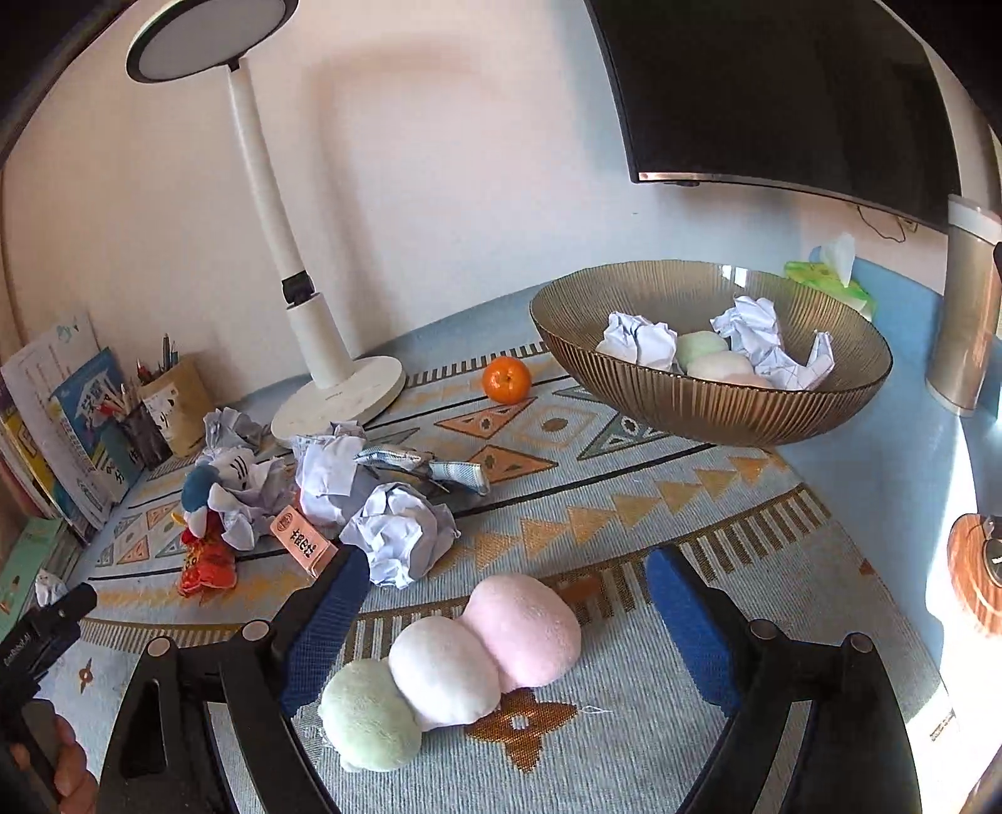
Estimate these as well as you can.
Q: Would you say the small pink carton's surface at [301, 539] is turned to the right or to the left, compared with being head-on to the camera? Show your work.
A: Normal (right, down, forward): (-0.30, -0.72, -0.62)
Result: left
